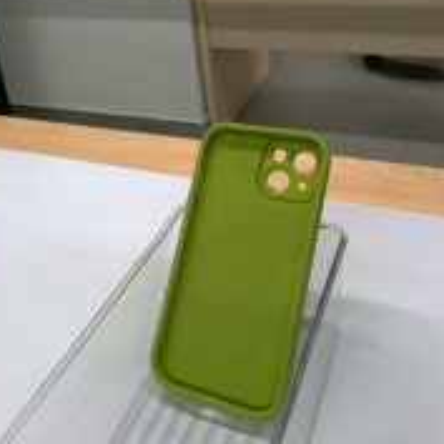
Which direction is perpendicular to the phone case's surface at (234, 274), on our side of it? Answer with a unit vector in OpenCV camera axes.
x=-0.28, y=-0.17, z=-0.95

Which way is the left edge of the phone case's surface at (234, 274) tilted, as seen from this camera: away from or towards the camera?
Away from the camera.

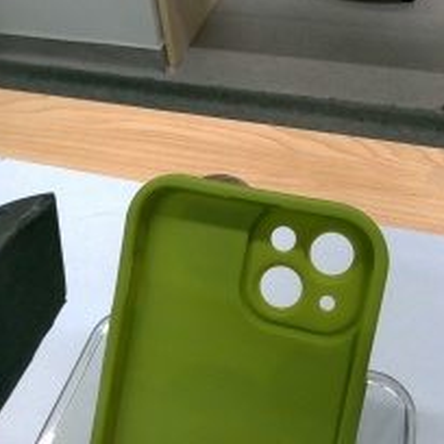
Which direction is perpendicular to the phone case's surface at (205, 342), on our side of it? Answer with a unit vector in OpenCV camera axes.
x=-0.19, y=0.05, z=-0.98

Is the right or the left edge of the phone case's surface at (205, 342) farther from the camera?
The left edge.

